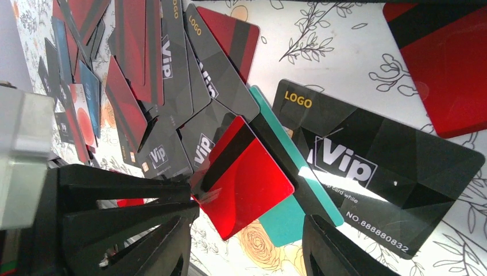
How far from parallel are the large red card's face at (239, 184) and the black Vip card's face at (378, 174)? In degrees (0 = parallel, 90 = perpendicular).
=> 1 degree
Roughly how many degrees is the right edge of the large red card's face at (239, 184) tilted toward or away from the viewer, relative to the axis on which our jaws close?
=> toward by 40 degrees
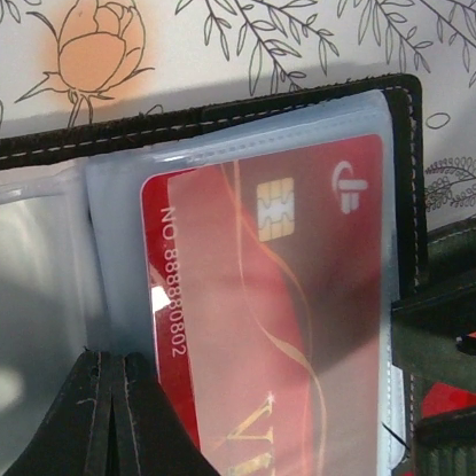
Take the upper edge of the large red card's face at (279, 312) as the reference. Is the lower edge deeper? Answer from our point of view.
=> yep
